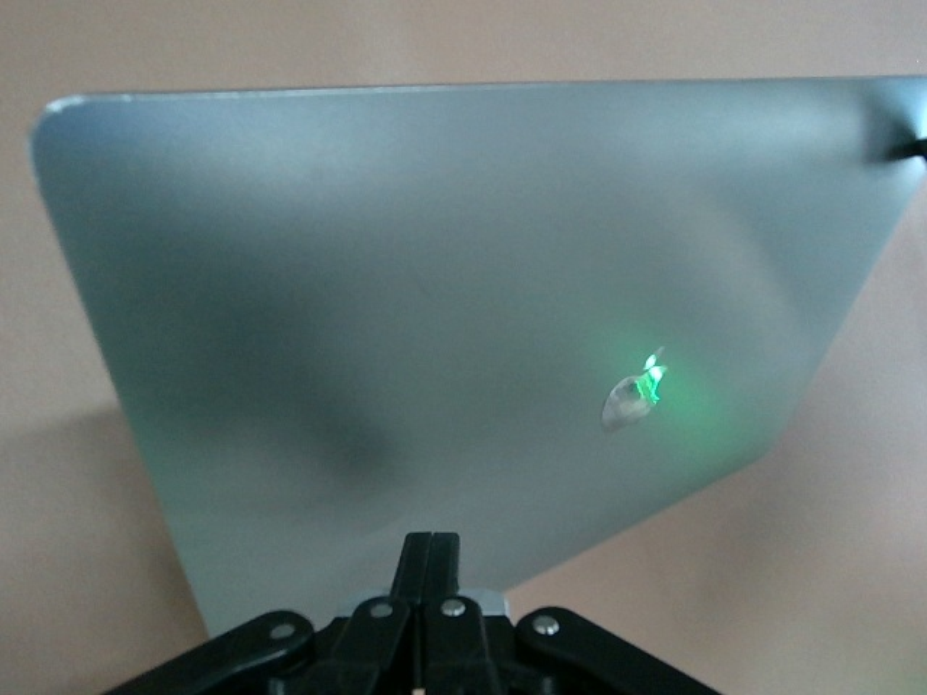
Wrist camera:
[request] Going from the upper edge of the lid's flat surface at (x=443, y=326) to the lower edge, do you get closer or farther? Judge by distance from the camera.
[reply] farther
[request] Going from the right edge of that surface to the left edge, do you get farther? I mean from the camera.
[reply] no
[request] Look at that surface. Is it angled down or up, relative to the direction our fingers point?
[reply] down
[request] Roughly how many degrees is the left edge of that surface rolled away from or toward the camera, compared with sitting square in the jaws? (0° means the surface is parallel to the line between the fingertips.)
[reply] 29° toward
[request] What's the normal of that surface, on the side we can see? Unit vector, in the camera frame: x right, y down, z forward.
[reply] x=0.48, y=0.53, z=-0.70
